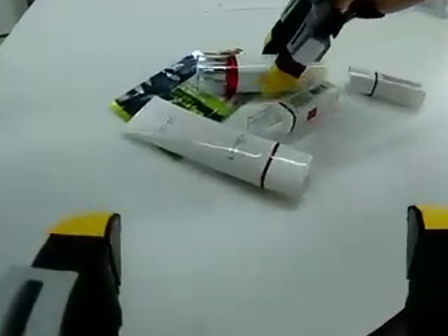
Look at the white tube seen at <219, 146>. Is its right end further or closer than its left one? closer
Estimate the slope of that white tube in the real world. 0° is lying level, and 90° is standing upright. 5°
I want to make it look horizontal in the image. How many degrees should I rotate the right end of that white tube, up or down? turn it up by 22°
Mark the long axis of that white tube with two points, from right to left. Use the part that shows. <307, 179> and <133, 108>
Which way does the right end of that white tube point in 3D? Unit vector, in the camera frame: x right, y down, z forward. (0.86, 0.37, -0.35)
